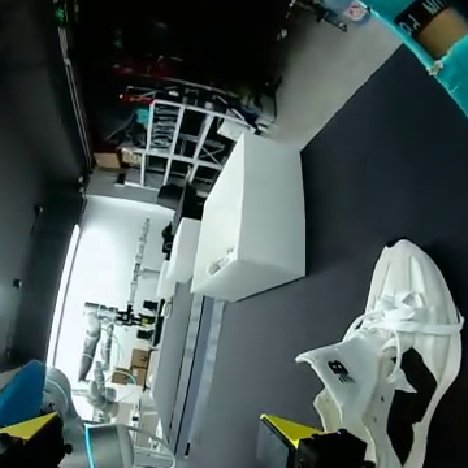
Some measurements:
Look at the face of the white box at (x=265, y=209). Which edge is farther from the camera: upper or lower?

Upper.

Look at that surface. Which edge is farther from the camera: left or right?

Right.

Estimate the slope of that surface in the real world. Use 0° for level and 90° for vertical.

88 deg.

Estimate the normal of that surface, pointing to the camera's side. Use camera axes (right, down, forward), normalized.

(0.38, -0.36, -0.85)

